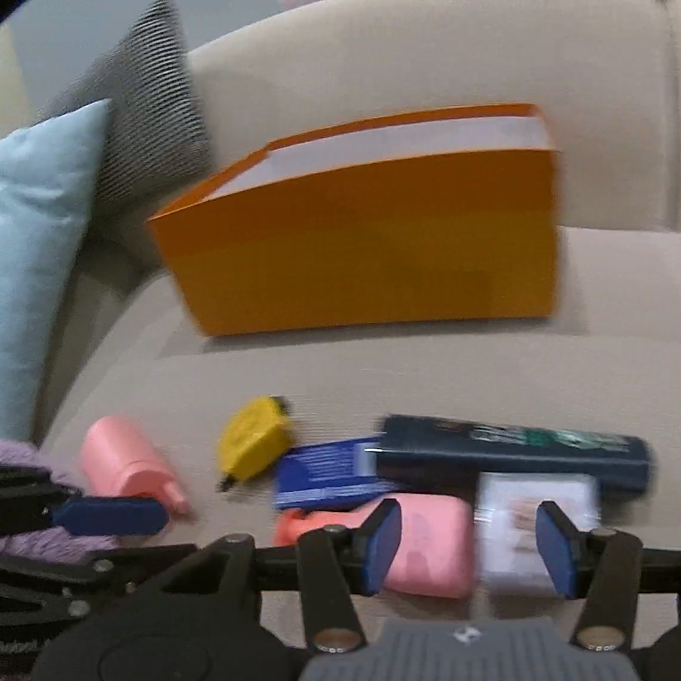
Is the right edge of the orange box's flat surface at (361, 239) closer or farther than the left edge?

Closer

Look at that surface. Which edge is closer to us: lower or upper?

Upper

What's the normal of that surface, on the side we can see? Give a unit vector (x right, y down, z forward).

[-0.29, 0.60, -0.74]

